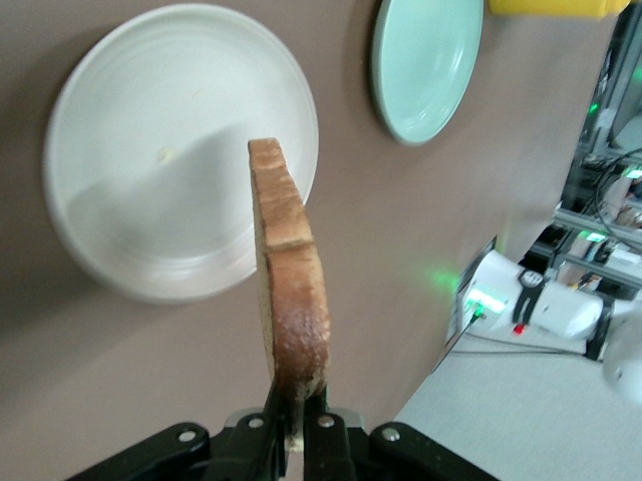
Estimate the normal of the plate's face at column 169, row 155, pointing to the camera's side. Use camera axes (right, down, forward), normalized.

x=0.71, y=0.34, z=-0.61

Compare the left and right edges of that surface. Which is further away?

right

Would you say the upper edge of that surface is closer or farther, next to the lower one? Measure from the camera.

closer

